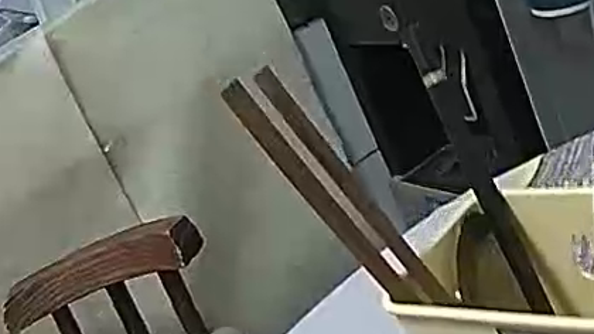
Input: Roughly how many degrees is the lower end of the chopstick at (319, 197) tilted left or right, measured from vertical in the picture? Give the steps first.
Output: Ends: lower (413, 307); upper (228, 84)
Result: right by 40°
